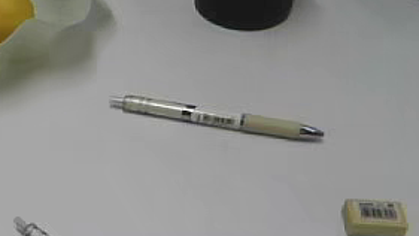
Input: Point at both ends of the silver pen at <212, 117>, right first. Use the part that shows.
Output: <323, 136> and <109, 100>
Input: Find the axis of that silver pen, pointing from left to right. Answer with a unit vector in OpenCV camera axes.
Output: x=0.98, y=0.19, z=-0.02
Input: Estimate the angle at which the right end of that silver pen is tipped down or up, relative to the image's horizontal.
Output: 10° down.
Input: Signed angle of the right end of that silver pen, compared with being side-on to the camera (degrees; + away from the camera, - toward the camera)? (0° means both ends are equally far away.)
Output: -1
